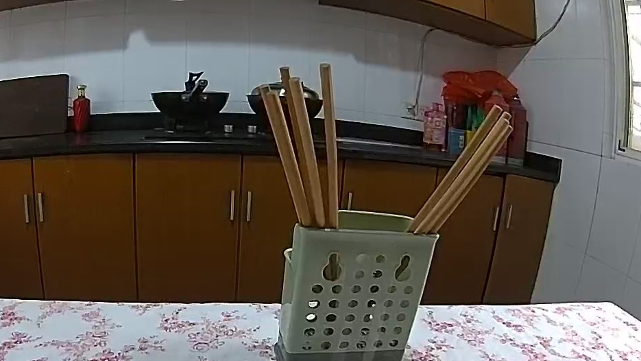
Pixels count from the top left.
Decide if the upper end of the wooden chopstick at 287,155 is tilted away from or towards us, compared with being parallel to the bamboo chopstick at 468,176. Towards us
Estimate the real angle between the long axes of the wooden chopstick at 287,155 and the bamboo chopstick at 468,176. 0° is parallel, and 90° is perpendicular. 42°
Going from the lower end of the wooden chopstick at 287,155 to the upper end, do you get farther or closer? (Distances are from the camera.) Closer
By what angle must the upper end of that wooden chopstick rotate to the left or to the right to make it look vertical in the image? Turn it to the right by 16°
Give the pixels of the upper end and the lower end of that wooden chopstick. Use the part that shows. 265,85 and 306,226
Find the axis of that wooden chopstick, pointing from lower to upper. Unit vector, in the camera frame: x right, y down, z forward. (-0.19, -0.83, -0.52)
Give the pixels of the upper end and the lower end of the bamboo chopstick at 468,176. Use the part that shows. 509,117 and 425,235
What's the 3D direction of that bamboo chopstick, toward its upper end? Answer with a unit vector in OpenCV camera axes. (0.51, -0.80, -0.31)
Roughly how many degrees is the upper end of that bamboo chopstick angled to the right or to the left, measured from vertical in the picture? To the right by 36°
